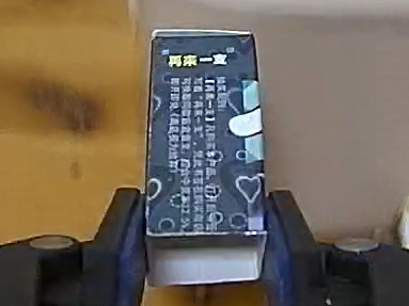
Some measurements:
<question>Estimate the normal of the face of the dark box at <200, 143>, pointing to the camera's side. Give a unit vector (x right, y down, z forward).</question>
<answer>[0.01, -0.54, -0.84]</answer>
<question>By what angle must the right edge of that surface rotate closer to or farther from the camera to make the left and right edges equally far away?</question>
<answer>0 deg</answer>
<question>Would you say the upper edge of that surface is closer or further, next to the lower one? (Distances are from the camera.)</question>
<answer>further</answer>
